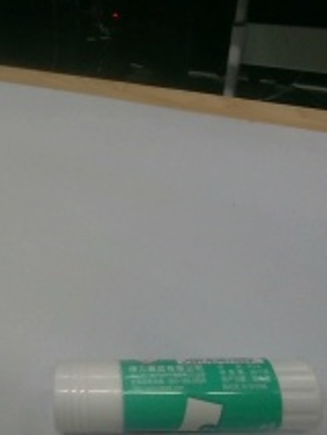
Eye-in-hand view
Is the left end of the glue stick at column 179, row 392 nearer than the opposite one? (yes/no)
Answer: yes
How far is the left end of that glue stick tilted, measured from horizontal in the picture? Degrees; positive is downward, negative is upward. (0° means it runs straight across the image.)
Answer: 1
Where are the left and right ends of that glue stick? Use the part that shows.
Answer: column 54, row 393 and column 319, row 390
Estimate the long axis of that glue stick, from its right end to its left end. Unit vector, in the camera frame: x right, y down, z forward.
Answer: x=-0.99, y=0.04, z=-0.14
